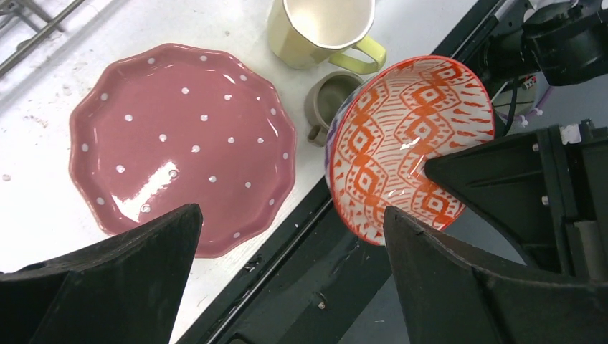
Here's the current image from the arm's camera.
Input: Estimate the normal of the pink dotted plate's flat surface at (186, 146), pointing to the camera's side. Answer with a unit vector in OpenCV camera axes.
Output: [0.33, -0.04, -0.94]
